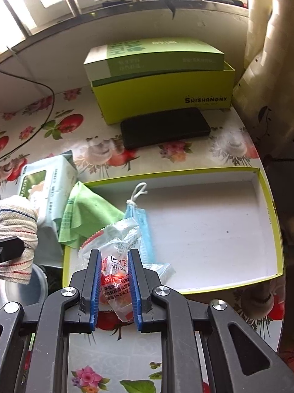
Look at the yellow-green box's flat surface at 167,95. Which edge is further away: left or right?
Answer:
right
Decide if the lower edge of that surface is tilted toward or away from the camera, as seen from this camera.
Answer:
away
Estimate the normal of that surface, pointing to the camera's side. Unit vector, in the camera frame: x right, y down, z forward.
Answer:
x=0.12, y=0.88, z=-0.45
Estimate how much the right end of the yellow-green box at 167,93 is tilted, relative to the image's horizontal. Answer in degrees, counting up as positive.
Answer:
8
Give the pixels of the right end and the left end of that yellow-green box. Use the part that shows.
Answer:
237,88 and 98,108
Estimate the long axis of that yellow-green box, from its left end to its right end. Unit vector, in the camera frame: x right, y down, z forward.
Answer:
x=0.98, y=-0.16, z=-0.06
